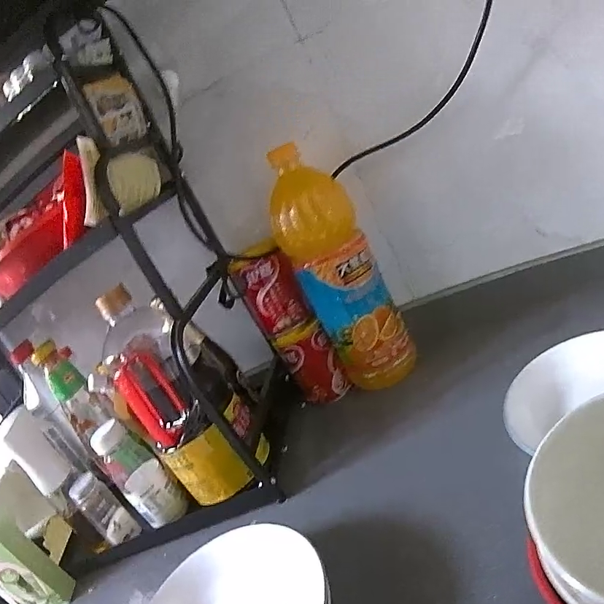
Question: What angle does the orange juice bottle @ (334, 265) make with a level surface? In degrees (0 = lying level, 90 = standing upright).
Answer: 85 degrees.

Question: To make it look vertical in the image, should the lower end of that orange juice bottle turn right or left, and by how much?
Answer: Turn it 26 degrees left.

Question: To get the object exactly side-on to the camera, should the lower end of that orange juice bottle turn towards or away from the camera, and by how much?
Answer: Turn it 12 degrees towards the camera.

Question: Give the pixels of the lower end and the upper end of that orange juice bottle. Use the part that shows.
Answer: (394, 384) and (278, 147)

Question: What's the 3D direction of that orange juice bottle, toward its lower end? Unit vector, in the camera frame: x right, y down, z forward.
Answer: [0.47, 0.86, 0.22]

